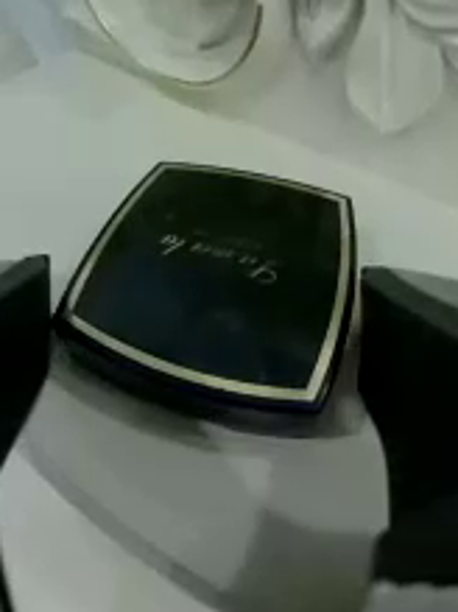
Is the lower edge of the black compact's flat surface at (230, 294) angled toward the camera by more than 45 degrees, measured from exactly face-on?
No

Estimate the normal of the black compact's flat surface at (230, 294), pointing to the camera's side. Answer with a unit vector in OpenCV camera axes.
(-0.04, -0.50, -0.87)

